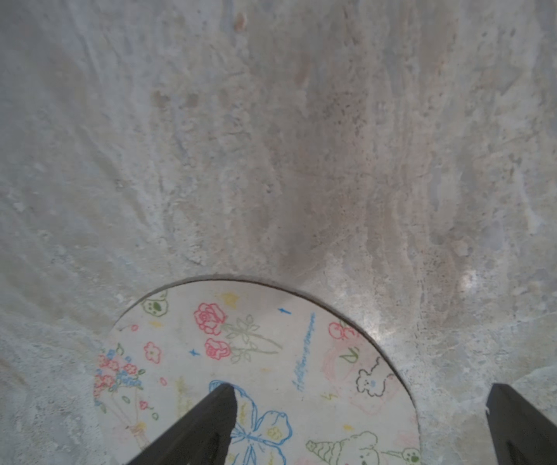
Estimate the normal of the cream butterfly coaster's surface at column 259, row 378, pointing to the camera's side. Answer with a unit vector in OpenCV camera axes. (-0.37, 0.21, -0.90)
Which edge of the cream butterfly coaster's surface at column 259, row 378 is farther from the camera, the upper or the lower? the lower edge
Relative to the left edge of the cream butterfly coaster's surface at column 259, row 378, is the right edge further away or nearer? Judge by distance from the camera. nearer
